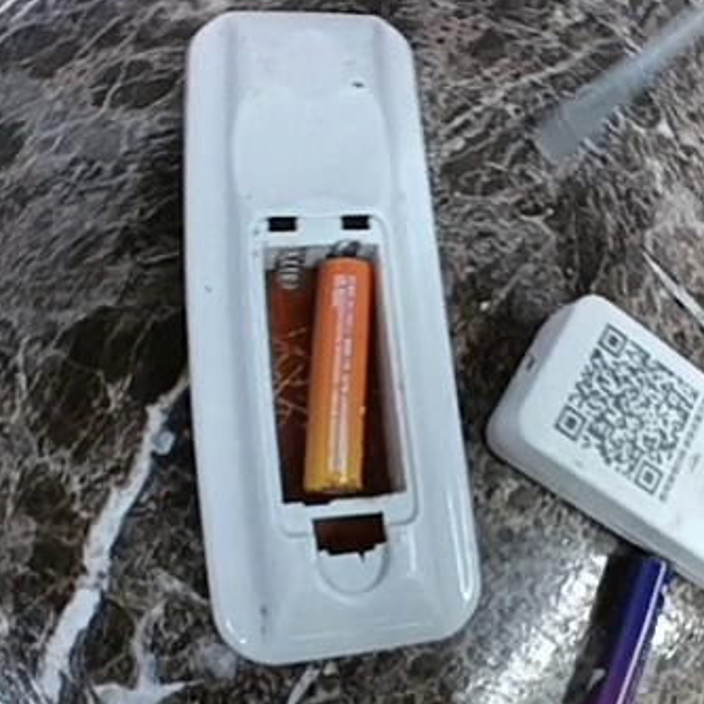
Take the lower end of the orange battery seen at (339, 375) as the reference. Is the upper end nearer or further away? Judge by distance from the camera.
further away
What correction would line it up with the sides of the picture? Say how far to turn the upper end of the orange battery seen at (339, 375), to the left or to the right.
turn it 3 deg left
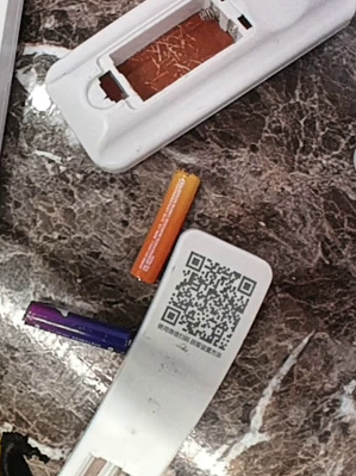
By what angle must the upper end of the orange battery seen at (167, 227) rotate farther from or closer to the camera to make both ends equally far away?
0 deg
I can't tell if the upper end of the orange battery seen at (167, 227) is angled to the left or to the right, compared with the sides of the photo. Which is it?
right
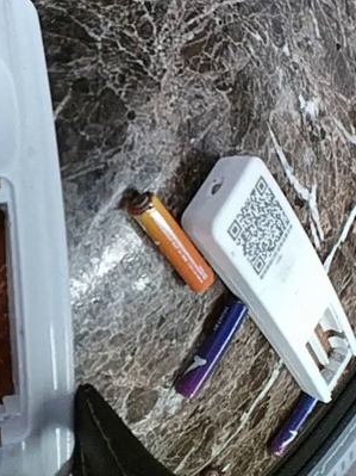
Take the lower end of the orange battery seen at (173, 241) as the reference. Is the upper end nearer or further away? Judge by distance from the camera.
nearer
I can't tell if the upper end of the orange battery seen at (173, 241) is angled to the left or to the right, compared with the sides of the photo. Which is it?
left
